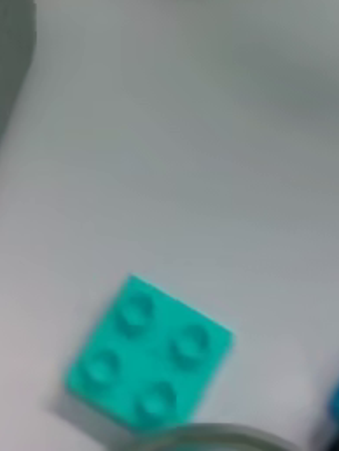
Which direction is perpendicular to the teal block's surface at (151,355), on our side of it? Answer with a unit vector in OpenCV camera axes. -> x=0.00, y=-0.37, z=-0.93
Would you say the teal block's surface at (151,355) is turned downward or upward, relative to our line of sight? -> up
